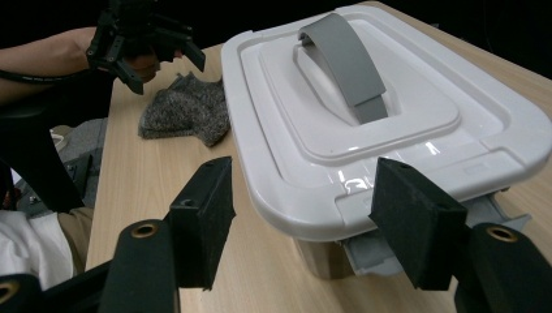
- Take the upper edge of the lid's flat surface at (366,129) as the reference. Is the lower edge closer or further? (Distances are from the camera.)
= Closer.
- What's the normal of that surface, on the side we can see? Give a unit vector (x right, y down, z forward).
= (-0.13, -0.70, -0.70)
